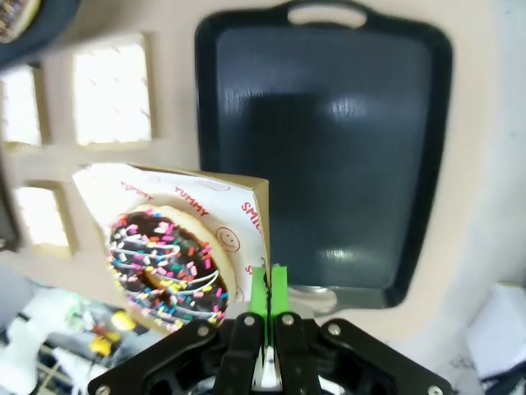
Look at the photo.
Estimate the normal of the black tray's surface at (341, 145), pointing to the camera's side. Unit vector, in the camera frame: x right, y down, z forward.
(-0.14, 0.40, -0.91)
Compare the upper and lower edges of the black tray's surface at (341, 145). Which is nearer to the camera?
Upper
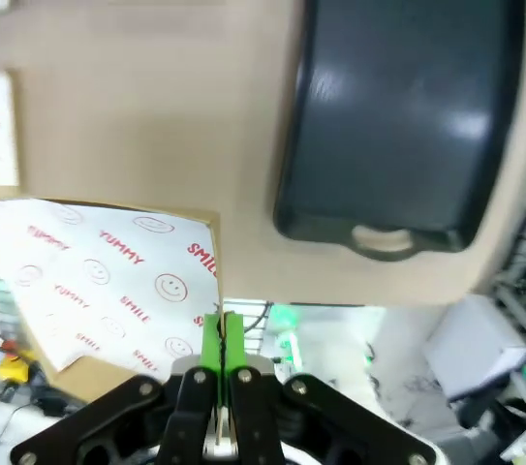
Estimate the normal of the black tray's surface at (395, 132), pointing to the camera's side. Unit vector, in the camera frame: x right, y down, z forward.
(0.13, 0.48, -0.87)
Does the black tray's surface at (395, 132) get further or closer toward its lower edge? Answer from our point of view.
Further
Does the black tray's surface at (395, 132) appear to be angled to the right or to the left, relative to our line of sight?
Right
